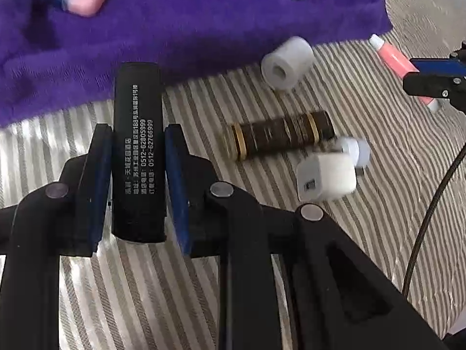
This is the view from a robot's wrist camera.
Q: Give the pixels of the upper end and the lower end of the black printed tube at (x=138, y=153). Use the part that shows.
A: (x=138, y=62) and (x=138, y=244)
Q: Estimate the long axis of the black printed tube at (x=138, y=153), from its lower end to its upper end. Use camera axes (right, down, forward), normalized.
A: [-0.12, -0.98, 0.18]
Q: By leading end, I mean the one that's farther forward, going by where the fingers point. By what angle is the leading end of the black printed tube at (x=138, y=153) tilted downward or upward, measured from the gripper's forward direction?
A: Upward by 40 degrees
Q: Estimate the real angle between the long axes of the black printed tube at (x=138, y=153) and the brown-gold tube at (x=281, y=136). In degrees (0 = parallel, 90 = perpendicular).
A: 83 degrees
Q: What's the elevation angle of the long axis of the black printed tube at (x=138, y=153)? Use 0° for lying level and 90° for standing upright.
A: 2 degrees
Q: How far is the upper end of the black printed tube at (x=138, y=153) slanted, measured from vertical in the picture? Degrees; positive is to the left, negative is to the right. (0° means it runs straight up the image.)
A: 0
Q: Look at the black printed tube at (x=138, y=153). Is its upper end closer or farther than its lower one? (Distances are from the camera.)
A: Farther
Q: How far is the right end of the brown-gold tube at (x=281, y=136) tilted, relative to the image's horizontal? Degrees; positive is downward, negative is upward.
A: -12
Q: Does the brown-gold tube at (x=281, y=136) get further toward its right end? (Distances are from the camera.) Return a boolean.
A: True
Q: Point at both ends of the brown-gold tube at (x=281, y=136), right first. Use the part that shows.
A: (x=334, y=123) and (x=226, y=146)
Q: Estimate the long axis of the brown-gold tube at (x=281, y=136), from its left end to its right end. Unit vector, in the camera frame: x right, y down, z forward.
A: [0.92, -0.16, 0.37]
